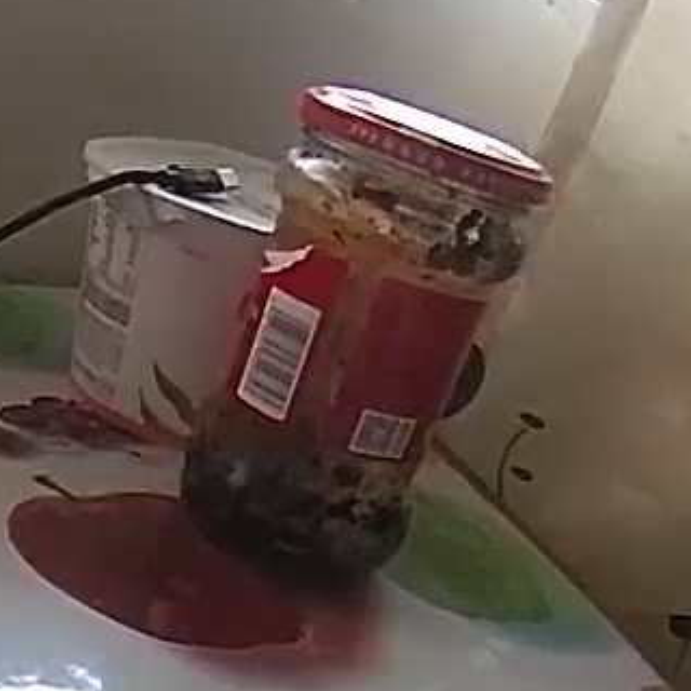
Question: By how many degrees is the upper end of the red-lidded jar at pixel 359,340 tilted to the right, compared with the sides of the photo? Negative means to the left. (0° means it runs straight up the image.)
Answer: 20

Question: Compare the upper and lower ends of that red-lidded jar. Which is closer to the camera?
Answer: The upper end

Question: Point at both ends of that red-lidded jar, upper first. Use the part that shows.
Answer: 440,115 and 277,570

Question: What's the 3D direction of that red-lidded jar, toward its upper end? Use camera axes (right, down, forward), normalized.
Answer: x=0.32, y=-0.91, z=-0.27

